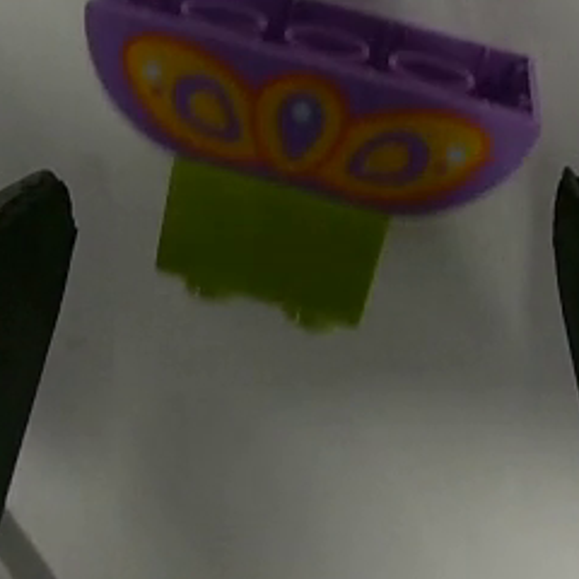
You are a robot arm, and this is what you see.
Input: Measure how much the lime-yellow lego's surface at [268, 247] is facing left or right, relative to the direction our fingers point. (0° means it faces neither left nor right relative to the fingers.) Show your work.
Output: Normal (right, down, forward): (-0.23, 0.50, -0.84)
Fingers: (0.04, -0.89, 0.46)
Result: 11° left
